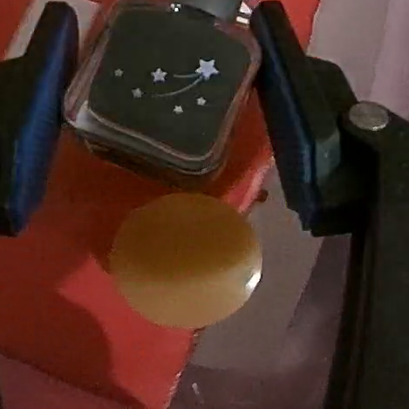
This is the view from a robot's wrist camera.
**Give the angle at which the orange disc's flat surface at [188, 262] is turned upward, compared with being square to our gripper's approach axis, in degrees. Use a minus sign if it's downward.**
43

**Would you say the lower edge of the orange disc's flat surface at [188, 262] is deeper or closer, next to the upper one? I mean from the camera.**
deeper

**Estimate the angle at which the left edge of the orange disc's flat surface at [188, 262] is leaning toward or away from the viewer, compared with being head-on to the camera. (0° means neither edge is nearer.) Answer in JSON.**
{"direction": "away", "degrees": 4}

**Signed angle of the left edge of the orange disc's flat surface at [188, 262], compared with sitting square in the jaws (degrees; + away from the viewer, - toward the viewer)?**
7

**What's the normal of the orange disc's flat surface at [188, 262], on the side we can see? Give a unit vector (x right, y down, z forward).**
x=-0.03, y=0.12, z=-0.99

